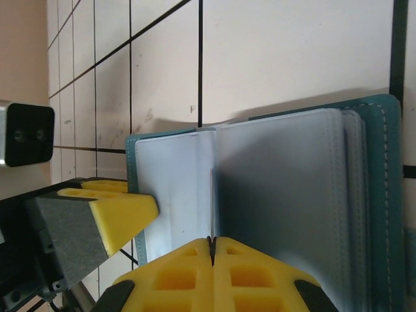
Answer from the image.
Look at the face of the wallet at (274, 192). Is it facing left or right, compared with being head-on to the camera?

Left.

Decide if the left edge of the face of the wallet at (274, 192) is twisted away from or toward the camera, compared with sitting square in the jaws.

Away.

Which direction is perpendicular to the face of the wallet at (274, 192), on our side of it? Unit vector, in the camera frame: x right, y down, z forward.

x=-0.74, y=0.06, z=-0.67

